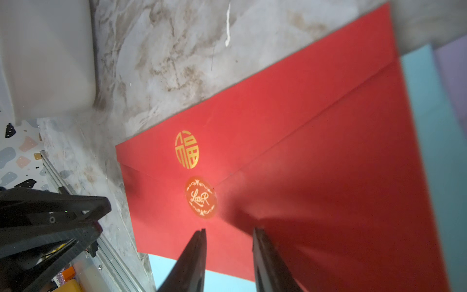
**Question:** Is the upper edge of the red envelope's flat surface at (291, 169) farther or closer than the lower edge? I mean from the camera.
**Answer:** closer

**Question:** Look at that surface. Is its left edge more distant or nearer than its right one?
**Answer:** more distant

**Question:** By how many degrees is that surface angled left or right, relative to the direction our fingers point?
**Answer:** left by 33 degrees

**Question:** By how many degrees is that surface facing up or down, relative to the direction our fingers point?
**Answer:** up by 14 degrees

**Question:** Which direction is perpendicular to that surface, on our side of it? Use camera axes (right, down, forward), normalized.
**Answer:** [-0.53, 0.18, -0.83]

